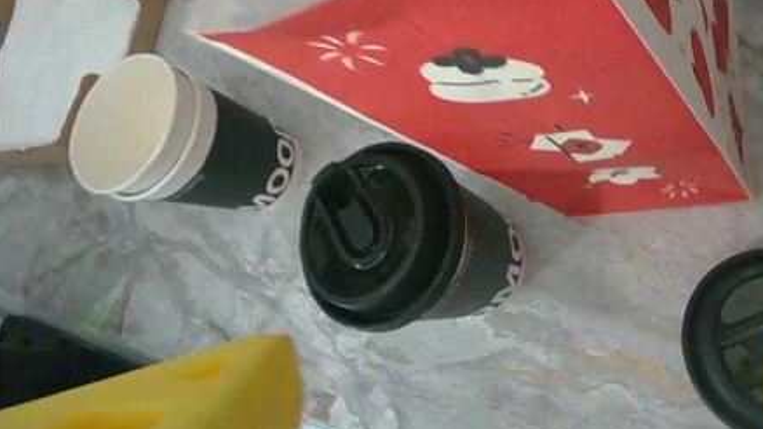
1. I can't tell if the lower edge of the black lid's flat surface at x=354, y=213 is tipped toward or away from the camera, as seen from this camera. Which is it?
Toward the camera
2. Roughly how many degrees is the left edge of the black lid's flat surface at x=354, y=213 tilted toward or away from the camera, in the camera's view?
35° away from the camera
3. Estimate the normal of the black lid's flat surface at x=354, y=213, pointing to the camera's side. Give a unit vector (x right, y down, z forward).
x=-0.53, y=-0.14, z=-0.84
